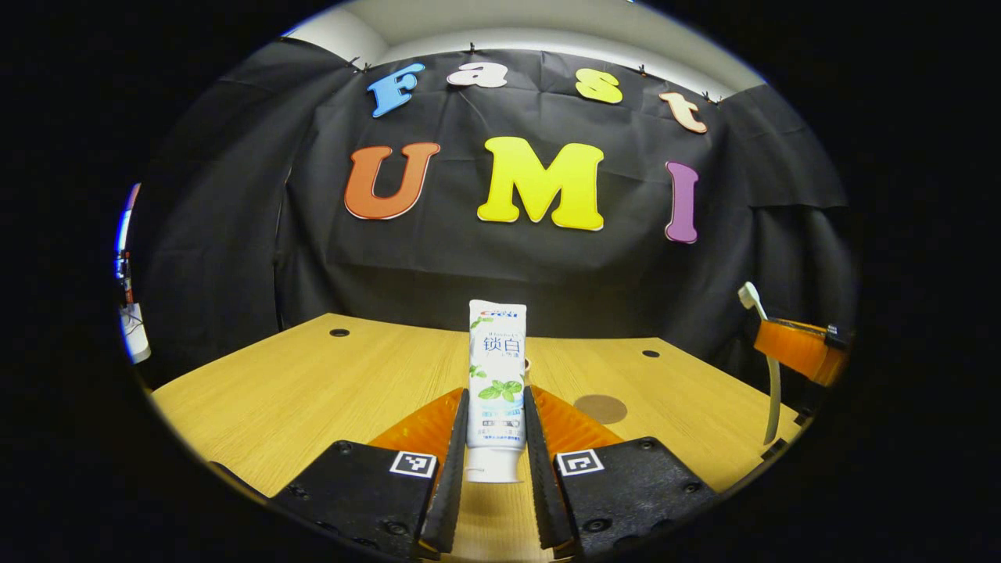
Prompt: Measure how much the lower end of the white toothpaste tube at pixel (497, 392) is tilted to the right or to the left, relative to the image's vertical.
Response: 1° left

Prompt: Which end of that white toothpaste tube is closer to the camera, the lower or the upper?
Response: lower

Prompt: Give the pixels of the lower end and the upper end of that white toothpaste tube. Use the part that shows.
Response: (494, 482) and (499, 300)

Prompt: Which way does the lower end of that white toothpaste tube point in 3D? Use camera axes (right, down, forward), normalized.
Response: (-0.01, 0.78, -0.62)

